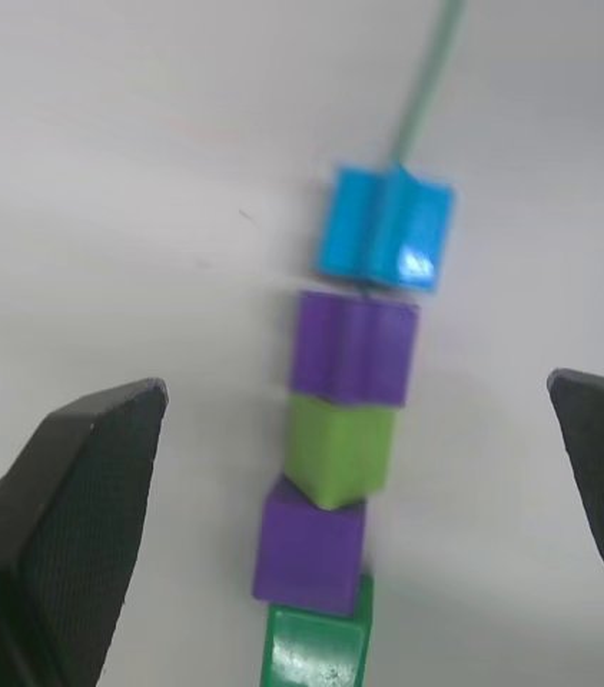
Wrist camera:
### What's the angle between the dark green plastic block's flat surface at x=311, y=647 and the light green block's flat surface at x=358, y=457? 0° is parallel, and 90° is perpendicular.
44°

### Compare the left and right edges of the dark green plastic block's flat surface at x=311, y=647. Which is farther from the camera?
Left

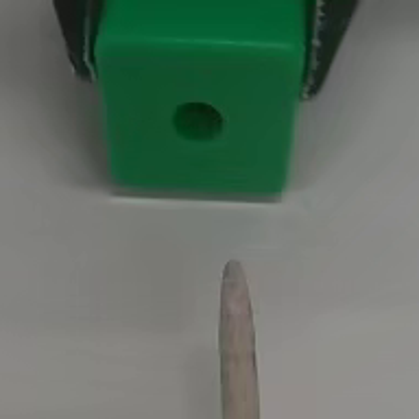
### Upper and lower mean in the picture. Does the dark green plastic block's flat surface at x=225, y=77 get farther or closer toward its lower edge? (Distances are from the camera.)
Farther

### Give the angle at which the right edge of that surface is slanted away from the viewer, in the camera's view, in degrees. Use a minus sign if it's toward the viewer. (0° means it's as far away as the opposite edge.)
-4

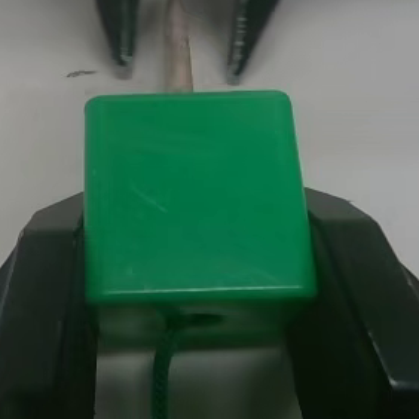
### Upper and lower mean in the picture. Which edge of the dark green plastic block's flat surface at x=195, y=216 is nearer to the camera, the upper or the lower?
Lower

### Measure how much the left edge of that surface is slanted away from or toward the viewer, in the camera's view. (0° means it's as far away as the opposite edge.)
Toward by 2°

